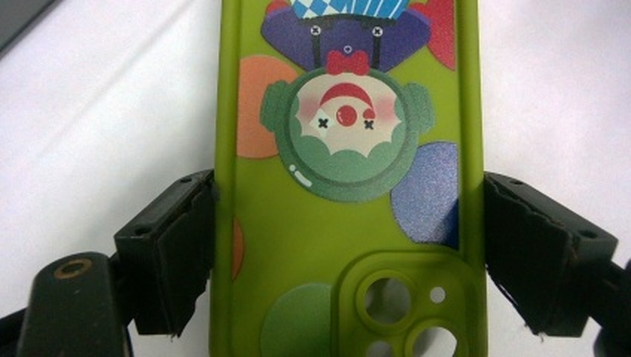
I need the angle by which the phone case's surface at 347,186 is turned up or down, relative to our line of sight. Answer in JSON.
{"direction": "up", "degrees": 4}
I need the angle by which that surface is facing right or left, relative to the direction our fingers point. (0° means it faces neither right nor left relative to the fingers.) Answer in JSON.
{"direction": "none", "degrees": 0}
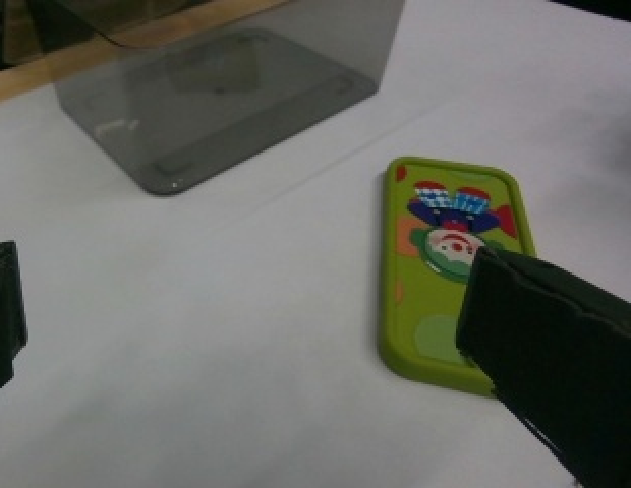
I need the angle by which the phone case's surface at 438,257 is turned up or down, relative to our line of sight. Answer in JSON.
{"direction": "up", "degrees": 43}
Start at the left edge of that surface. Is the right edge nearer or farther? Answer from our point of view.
farther
